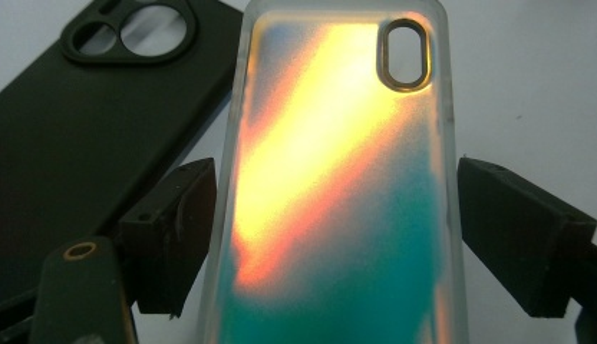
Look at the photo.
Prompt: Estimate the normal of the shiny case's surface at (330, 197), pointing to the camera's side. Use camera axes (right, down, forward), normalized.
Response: x=-0.04, y=-0.26, z=-0.96

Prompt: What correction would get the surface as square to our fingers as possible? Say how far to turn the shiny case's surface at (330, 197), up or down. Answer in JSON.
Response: {"turn": "down", "degrees": 33}

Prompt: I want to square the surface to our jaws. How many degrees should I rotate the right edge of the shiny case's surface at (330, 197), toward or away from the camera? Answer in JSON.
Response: {"turn": "away", "degrees": 2}

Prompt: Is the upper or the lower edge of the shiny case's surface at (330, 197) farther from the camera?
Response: Upper

